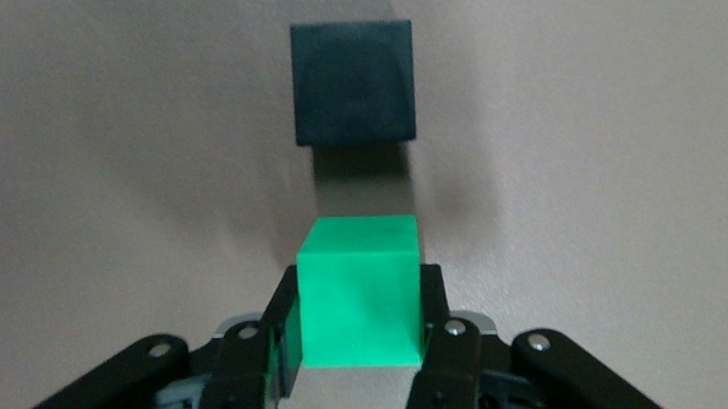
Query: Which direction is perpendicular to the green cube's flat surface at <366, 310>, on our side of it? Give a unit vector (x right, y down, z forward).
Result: (-0.05, 0.19, -0.98)
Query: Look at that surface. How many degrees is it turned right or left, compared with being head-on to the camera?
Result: left by 3°
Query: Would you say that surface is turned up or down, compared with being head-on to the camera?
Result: down
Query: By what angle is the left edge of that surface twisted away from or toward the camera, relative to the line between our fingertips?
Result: 0°
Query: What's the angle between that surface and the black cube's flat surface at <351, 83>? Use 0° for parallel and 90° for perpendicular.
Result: 3°
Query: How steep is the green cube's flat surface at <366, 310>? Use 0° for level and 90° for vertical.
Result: 2°
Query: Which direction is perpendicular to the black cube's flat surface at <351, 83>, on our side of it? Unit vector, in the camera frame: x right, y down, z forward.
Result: (-0.01, 0.20, -0.98)
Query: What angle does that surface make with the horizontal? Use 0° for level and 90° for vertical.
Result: 1°
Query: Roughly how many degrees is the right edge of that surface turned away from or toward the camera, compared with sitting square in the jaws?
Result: away from the camera by 3°
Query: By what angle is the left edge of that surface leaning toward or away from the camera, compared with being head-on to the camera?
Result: away from the camera by 2°
